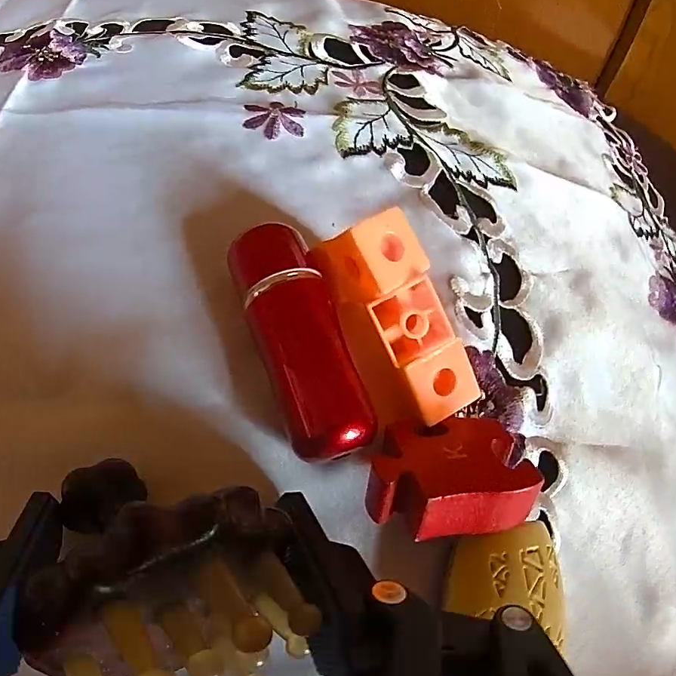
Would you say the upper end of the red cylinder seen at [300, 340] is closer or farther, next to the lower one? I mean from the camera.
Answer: Farther.
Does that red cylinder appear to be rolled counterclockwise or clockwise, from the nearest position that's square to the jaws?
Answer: Counterclockwise.
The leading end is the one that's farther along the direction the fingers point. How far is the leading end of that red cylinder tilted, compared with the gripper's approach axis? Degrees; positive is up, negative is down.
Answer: 56
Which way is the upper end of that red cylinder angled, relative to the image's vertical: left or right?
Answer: Left.
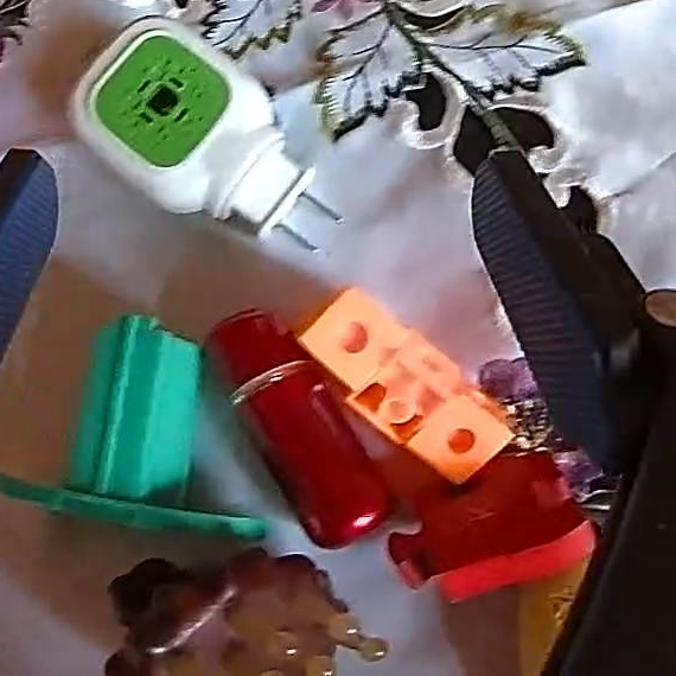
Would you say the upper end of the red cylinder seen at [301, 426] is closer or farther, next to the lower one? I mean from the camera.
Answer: Farther.
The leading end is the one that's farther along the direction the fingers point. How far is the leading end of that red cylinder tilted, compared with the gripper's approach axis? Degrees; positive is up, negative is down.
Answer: 27
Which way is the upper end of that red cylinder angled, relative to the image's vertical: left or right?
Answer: Left.
